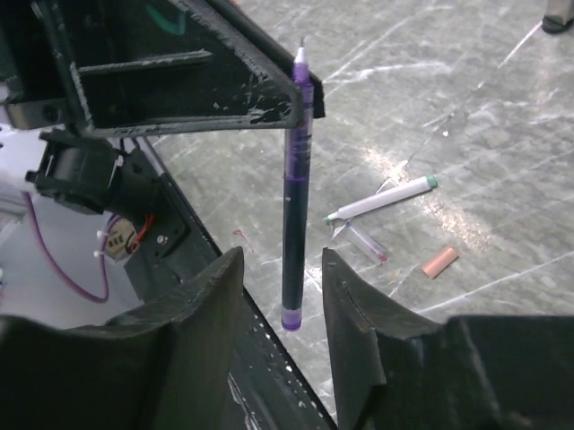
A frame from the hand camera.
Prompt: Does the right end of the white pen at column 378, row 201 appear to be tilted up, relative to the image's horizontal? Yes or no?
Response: Yes

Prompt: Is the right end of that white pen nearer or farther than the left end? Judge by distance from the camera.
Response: Nearer

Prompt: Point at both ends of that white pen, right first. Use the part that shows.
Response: column 436, row 180 and column 324, row 220

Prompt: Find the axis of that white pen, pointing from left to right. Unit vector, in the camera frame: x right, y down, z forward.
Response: (0.85, -0.33, -0.41)

